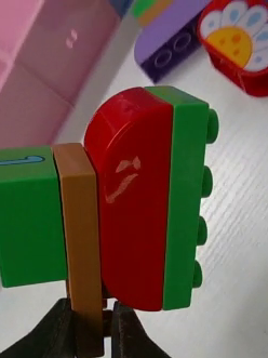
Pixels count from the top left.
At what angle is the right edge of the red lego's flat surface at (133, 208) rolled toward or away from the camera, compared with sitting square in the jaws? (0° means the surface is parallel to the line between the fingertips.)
10° away from the camera
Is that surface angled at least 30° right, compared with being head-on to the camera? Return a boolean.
false
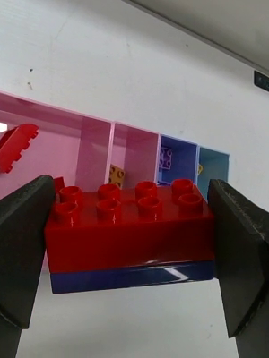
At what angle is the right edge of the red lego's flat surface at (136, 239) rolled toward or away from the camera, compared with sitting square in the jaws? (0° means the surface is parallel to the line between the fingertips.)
5° away from the camera
